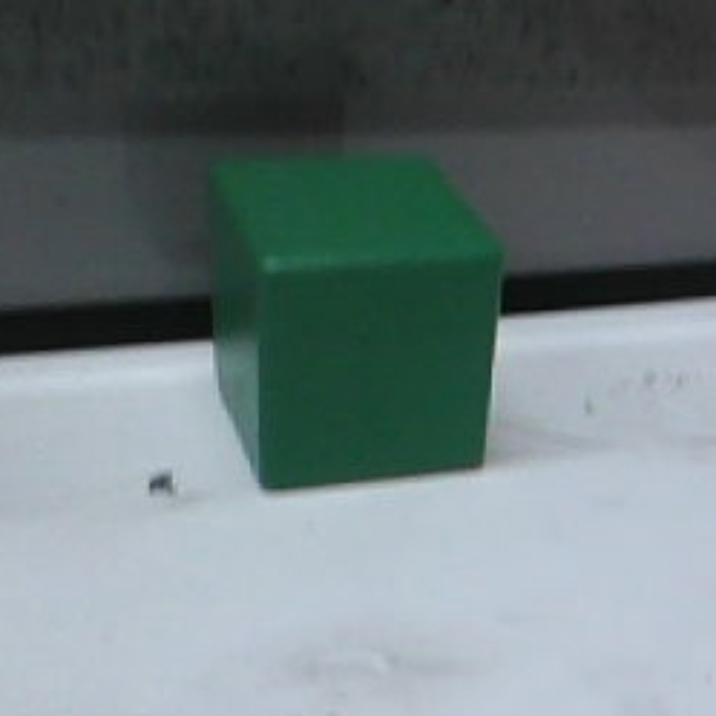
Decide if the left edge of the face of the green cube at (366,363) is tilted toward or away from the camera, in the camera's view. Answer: Toward
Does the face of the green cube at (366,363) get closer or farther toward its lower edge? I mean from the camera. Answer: Farther
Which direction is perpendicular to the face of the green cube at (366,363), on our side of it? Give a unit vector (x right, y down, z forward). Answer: [0.24, 0.44, -0.87]
